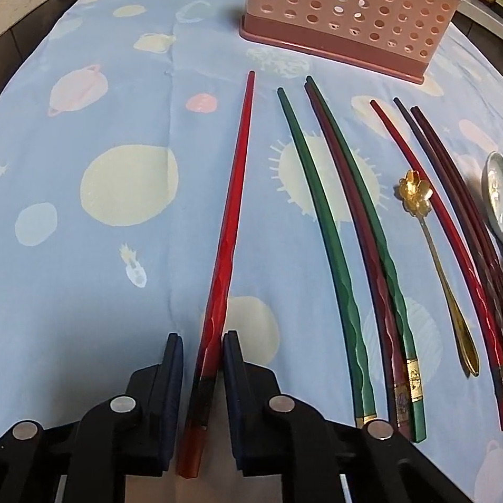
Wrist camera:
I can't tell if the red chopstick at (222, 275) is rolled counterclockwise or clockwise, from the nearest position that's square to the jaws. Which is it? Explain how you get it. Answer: Ends: upper (251, 71); lower (186, 477)
Axis, lower to upper (right, down, forward): [0.10, -0.88, 0.47]
Fingers: [-0.16, -0.24, 0.96]
Result: Clockwise
